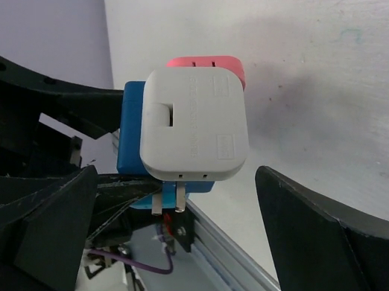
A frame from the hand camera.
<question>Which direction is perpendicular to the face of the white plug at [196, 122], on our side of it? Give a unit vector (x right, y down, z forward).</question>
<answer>(0.04, -0.39, -0.92)</answer>
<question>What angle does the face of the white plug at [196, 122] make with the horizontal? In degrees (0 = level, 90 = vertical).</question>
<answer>71°</answer>
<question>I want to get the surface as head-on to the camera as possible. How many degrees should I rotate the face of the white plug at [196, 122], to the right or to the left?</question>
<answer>Turn it 3° left</answer>
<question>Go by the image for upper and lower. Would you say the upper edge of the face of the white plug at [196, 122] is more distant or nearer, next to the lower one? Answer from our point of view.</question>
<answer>More distant</answer>
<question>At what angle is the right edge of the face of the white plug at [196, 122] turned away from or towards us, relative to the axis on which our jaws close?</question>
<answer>1° towards</answer>
